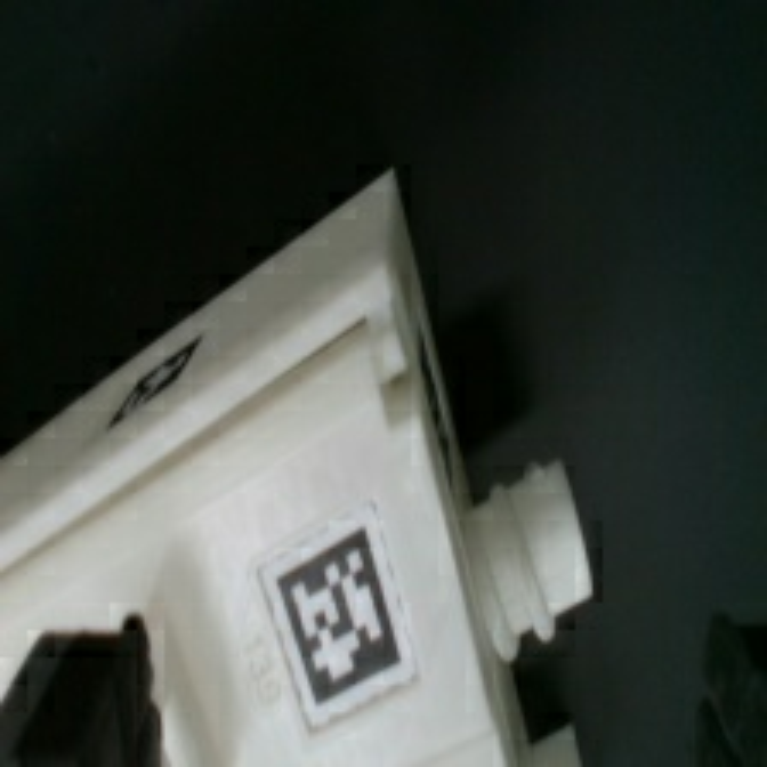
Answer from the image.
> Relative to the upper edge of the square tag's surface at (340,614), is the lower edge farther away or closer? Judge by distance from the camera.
Farther away.
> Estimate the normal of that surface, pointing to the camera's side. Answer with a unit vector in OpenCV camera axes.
x=-0.06, y=0.37, z=-0.93
